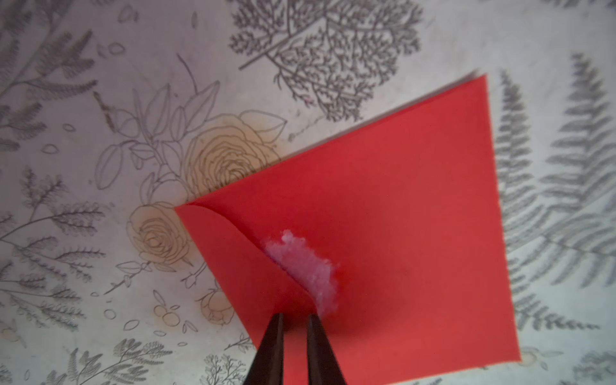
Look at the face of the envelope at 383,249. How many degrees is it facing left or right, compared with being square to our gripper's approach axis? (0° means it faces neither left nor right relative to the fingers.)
5 degrees left

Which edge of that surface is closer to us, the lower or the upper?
upper

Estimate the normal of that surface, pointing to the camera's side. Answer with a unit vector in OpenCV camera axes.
[-0.05, 0.29, -0.96]

